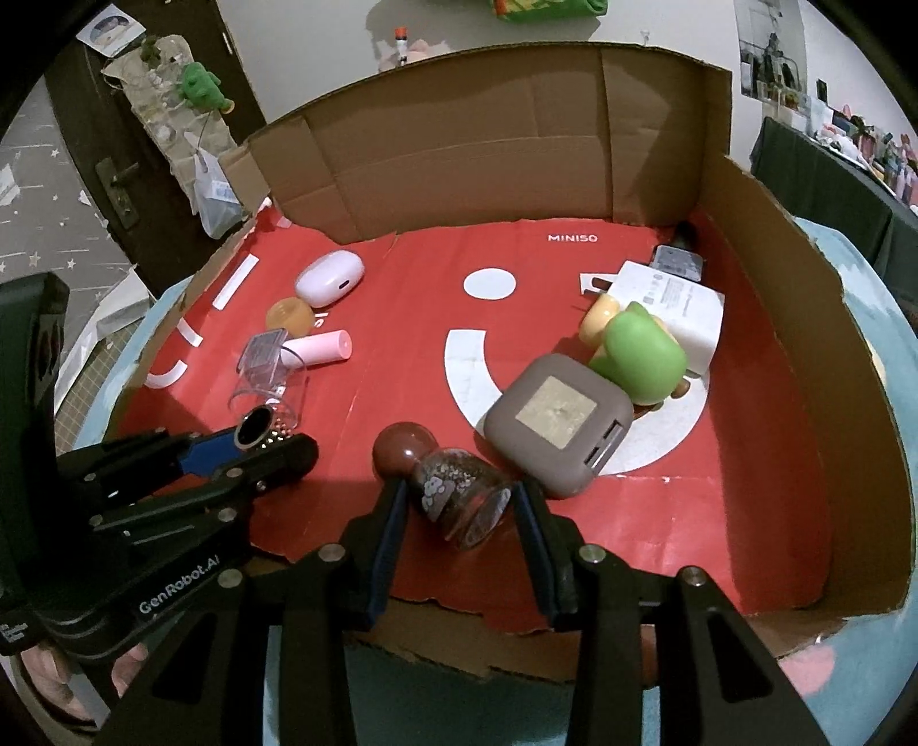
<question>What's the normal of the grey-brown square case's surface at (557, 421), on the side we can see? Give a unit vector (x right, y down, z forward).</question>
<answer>(-0.29, -0.53, -0.80)</answer>
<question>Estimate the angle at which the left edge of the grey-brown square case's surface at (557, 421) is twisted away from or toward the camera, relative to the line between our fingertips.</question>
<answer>17° away from the camera</answer>
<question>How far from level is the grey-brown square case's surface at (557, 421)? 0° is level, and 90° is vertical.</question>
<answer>7°</answer>
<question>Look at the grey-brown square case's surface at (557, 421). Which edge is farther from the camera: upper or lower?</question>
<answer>the upper edge</answer>
